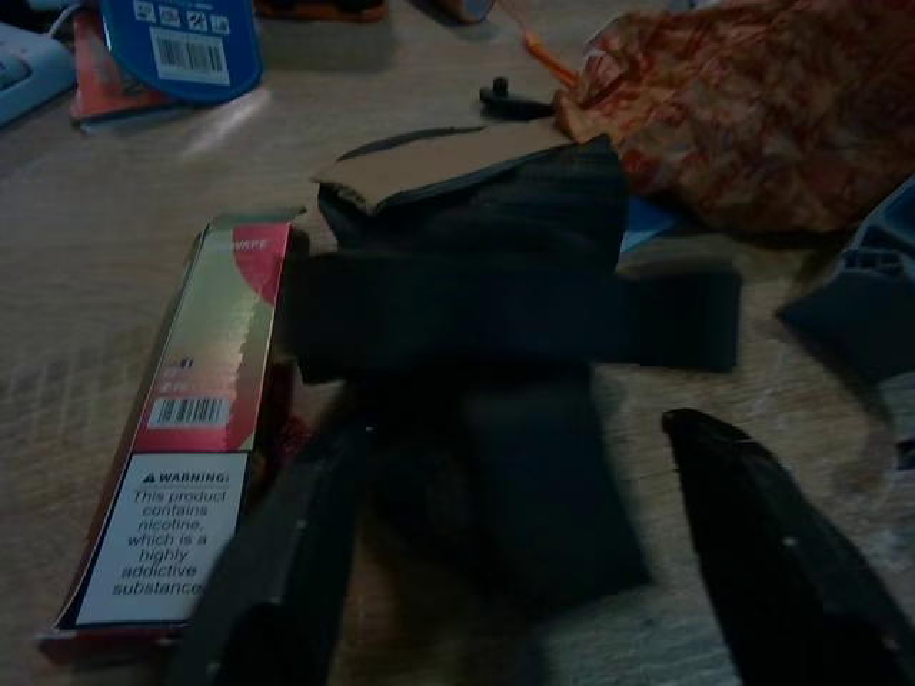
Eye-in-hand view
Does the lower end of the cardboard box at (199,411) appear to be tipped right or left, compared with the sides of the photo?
Left.

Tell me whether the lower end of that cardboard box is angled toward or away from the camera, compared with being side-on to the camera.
Toward.

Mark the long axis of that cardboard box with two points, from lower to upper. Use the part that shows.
(125,665) and (262,196)

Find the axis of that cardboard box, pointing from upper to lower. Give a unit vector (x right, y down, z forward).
x=0.04, y=0.76, z=-0.65

